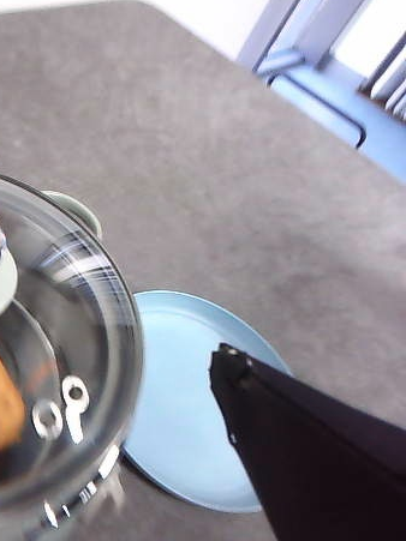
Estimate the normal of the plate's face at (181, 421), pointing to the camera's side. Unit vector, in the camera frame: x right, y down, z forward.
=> [0.46, -0.63, -0.62]
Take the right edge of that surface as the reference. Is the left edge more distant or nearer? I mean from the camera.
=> nearer
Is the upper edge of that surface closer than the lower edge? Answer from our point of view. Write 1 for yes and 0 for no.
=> 0
